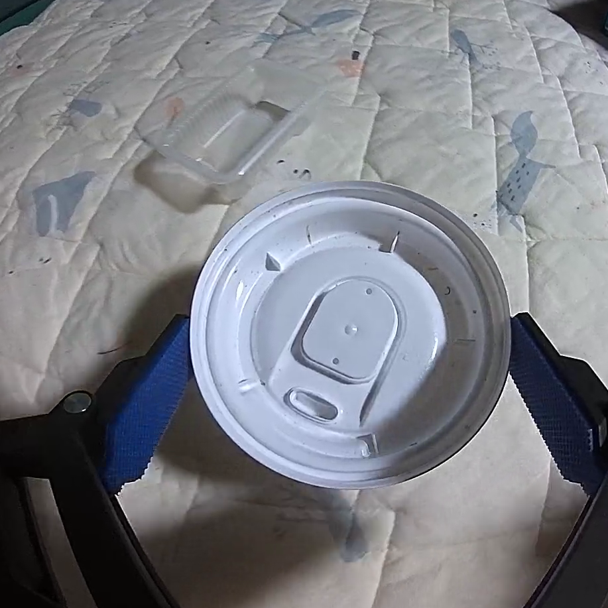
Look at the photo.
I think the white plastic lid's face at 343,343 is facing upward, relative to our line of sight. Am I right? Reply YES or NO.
YES
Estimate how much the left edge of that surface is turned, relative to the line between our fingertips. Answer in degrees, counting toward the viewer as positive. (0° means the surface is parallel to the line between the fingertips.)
2
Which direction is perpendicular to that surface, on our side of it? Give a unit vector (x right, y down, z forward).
[-0.06, -0.30, -0.95]
